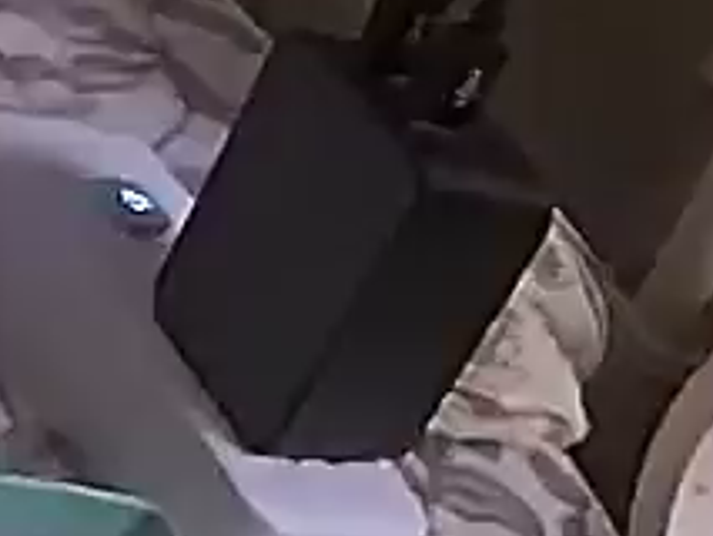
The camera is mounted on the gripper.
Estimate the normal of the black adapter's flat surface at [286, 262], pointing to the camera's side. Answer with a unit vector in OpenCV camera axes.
[-0.67, -0.03, -0.74]

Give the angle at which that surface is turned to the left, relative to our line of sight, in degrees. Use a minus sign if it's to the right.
44

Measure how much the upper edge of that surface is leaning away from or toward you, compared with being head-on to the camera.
2° away.

